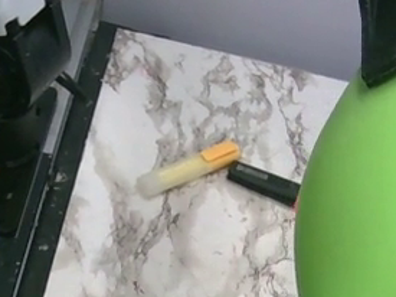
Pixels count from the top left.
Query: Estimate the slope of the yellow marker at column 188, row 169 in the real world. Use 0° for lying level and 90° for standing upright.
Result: 4 deg
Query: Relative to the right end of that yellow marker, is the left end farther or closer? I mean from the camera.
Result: Closer
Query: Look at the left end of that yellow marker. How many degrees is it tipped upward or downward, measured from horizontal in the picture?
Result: 22 deg down
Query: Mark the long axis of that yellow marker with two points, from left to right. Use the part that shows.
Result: column 138, row 190 and column 239, row 148
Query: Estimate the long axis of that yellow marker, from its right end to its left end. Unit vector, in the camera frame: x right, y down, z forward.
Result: [-0.81, 0.30, -0.51]
